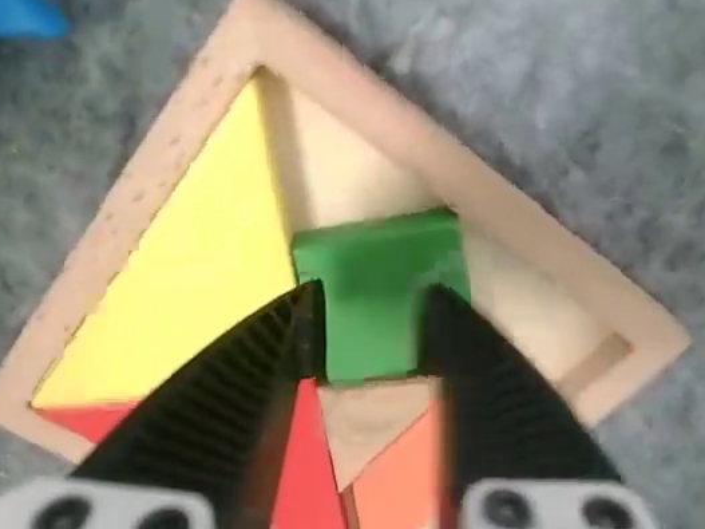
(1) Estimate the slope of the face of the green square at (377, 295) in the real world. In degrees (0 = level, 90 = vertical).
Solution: 3°
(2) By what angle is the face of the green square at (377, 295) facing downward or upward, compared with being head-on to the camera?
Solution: Down by 31°
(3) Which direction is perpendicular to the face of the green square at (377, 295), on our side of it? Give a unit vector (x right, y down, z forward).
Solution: x=-0.01, y=0.47, z=-0.88
